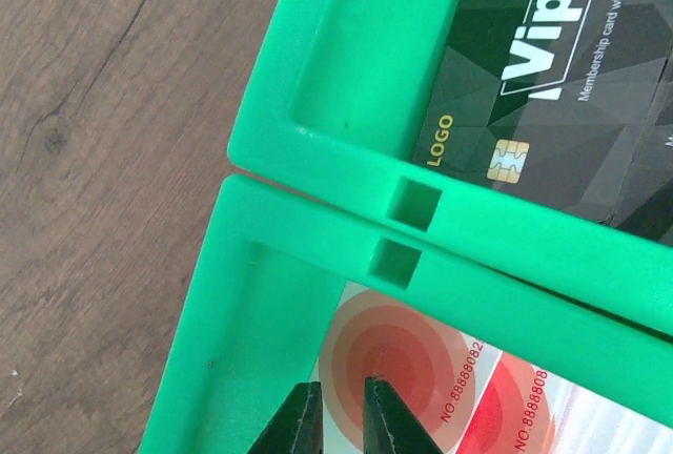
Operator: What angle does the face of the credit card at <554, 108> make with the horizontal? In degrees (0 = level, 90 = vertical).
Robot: 5 degrees
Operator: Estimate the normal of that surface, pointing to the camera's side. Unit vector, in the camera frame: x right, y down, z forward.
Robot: x=-0.41, y=-0.06, z=-0.91
